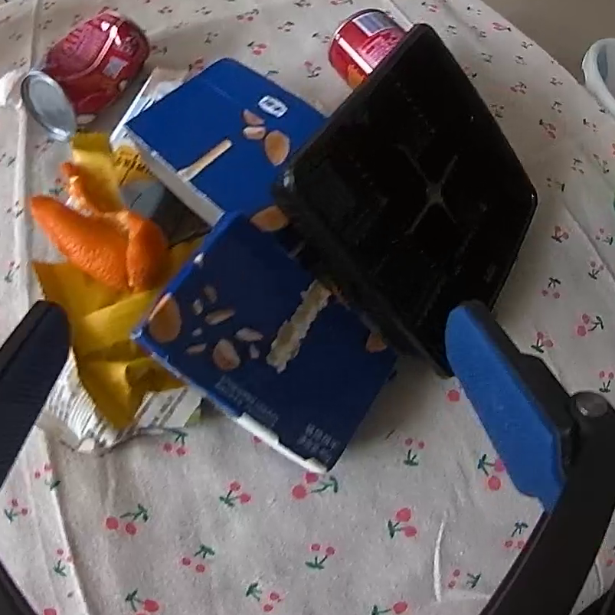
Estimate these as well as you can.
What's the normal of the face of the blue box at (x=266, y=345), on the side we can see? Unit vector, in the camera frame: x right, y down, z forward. x=0.50, y=-0.09, z=-0.86
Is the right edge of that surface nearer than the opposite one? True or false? false
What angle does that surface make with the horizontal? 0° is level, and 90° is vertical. 31 deg
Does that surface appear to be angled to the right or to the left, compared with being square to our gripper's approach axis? right
